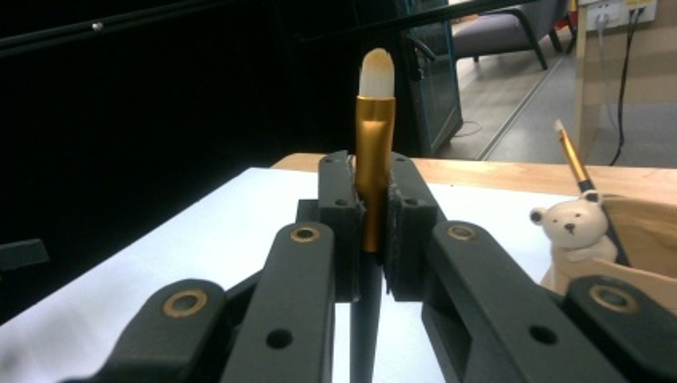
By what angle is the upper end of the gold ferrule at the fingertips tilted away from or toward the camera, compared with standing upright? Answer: 21 degrees away
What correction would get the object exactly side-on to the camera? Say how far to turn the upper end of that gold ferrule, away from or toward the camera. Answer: turn it 5 degrees away from the camera
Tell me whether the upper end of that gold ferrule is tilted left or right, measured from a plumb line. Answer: right
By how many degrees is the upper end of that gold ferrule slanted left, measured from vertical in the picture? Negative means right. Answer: 0
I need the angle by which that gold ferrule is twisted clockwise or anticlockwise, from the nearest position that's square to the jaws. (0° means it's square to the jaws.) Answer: 1 degree anticlockwise
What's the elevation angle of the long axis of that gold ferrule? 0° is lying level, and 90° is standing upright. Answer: 65 degrees
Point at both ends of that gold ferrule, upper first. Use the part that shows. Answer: (375, 96) and (373, 251)
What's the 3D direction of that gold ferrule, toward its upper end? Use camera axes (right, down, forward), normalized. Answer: x=-0.01, y=-0.99, z=-0.13
